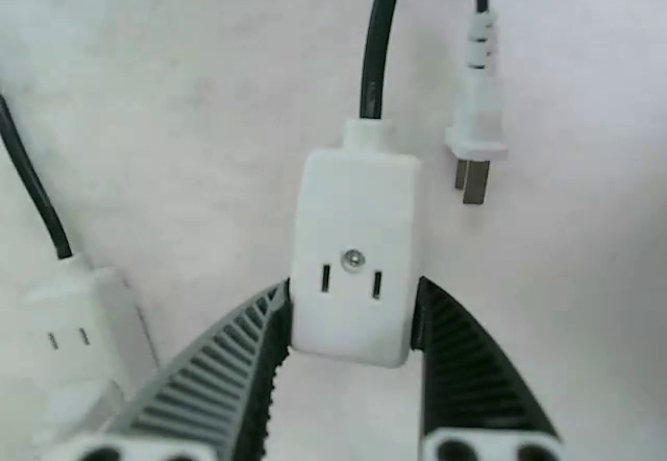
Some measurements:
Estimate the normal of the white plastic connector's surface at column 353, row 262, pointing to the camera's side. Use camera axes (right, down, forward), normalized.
[-0.15, 0.02, -0.99]
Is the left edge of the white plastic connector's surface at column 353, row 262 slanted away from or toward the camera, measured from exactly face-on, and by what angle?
6° away
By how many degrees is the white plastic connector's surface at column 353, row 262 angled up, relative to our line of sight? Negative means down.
-5
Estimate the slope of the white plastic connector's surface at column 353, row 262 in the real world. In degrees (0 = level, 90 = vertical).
16°
